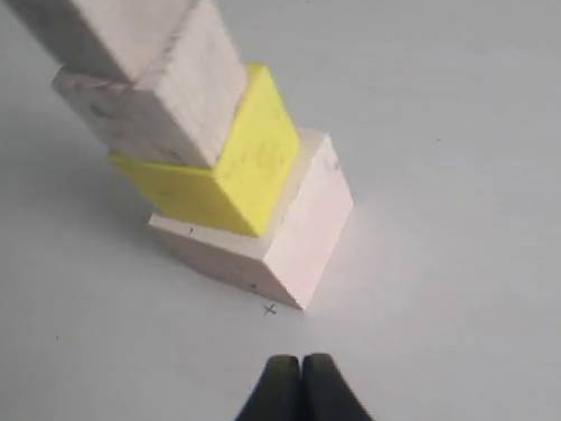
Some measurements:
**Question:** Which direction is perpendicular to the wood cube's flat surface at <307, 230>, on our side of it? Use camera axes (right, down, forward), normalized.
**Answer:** x=0.85, y=0.26, z=-0.46

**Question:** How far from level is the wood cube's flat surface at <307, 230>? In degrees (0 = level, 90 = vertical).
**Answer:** 90 degrees

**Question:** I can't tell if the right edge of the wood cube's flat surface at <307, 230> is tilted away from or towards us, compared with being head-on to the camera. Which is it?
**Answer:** away from us

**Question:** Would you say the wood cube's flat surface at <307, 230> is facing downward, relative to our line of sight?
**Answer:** yep

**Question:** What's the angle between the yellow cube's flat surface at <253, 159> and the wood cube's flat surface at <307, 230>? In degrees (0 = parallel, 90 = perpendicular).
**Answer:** 1 degree

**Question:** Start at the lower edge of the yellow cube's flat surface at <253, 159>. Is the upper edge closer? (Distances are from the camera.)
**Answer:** yep

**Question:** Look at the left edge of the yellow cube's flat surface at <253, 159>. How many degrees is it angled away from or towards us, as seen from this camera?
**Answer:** 57 degrees towards us

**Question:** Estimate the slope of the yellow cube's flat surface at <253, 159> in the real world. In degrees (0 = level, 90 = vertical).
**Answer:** 89 degrees

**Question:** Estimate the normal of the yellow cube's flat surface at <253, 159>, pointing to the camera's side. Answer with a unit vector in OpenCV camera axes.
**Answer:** x=0.85, y=0.25, z=-0.47

